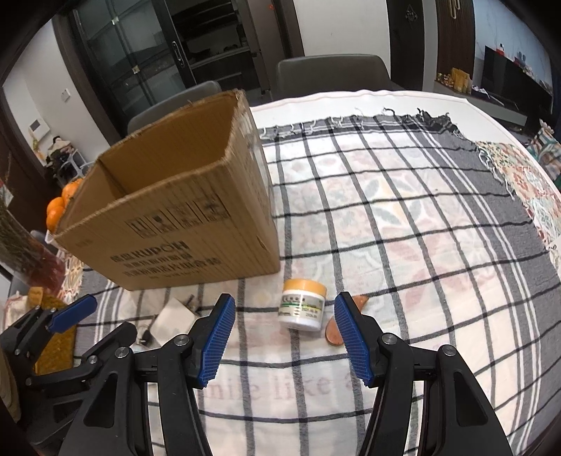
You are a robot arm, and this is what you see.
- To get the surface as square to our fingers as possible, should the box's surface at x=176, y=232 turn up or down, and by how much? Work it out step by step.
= Normal (right, down, forward): [0.09, 0.81, -0.58]
Fingers: [0.01, -0.19, 0.98]
Result: Turn it up by 43°
